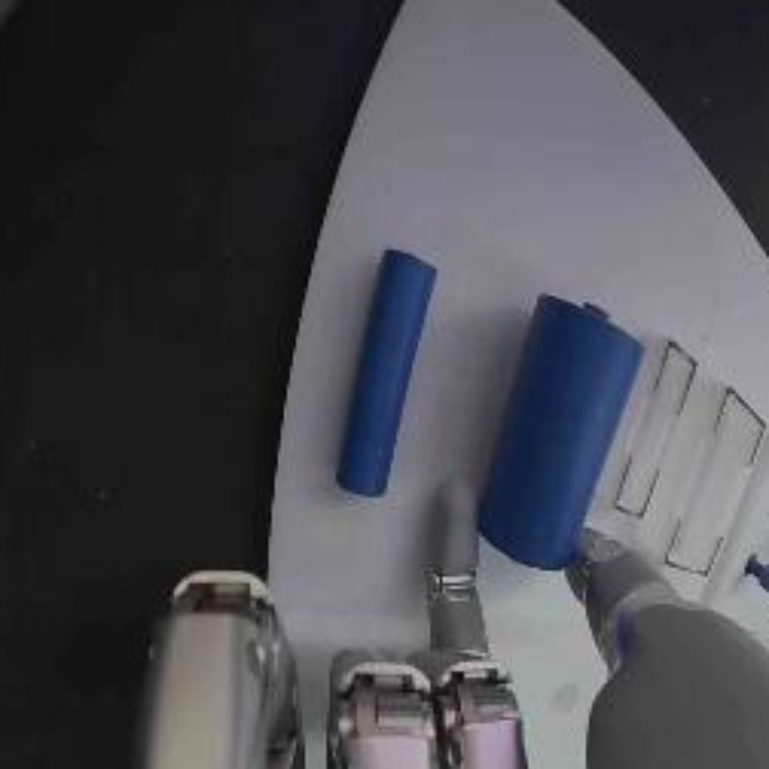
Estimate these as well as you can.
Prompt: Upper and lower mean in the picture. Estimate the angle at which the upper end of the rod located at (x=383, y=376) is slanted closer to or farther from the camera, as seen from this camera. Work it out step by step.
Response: Ends: upper (x=413, y=256); lower (x=359, y=496)
Axis, lower to upper (right, down, forward): (0.25, -0.96, -0.09)
Result: 4° closer

